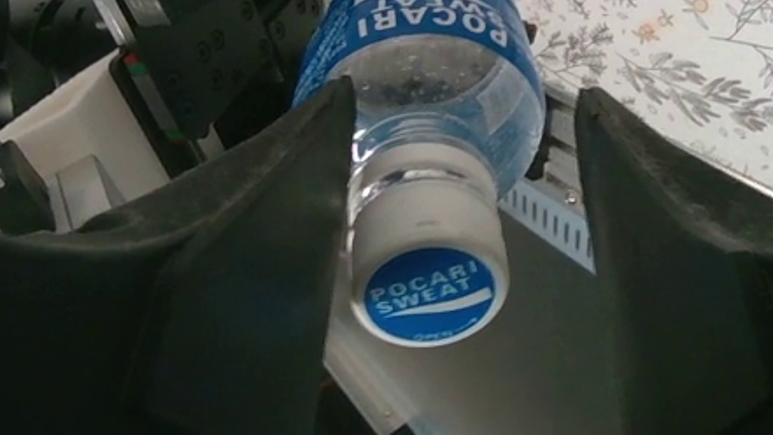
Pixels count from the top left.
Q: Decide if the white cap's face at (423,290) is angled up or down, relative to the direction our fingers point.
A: Up
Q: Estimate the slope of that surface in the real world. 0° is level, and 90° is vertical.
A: 55 deg
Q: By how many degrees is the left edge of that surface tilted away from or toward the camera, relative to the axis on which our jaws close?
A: Toward by 5 deg
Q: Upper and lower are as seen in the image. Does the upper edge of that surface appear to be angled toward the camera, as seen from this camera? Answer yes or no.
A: Yes
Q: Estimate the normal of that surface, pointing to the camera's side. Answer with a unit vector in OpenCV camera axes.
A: x=-0.03, y=0.68, z=-0.74
